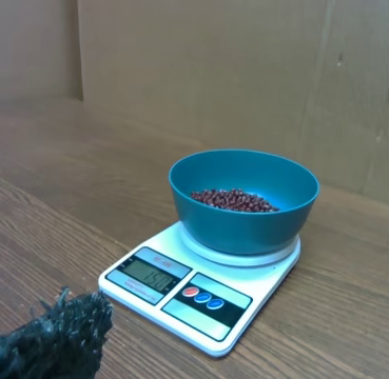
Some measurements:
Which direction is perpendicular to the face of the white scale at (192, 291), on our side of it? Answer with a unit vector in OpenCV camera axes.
x=-0.03, y=-0.86, z=-0.52
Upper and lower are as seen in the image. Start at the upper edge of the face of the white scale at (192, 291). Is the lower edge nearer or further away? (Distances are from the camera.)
Nearer.
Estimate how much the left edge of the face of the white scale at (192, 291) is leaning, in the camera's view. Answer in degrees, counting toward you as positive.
-5
